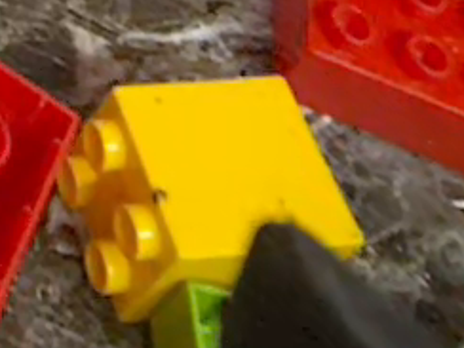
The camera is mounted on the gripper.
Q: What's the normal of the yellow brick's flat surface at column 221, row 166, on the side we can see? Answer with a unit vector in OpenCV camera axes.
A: x=0.42, y=-0.44, z=-0.79
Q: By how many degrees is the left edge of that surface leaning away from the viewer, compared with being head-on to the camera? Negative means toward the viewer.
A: -28
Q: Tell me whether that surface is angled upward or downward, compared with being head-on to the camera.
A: up
